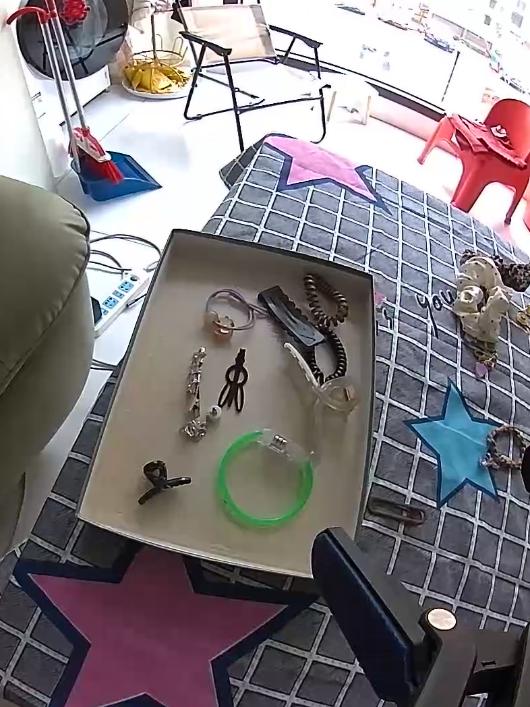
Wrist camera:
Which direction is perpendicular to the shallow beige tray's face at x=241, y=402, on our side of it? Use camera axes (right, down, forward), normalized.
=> (0.19, -0.49, -0.85)
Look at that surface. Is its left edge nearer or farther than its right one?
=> Nearer.
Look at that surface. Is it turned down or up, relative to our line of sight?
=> Up.
